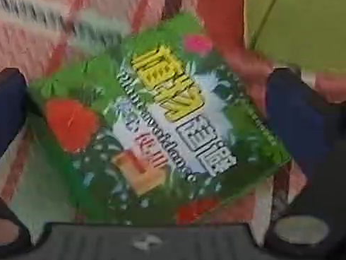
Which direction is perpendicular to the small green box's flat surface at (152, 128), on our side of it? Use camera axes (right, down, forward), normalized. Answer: [0.21, -0.37, -0.90]
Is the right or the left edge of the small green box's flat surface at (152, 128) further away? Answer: the right edge
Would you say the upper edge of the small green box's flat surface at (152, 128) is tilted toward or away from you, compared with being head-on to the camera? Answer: away from me
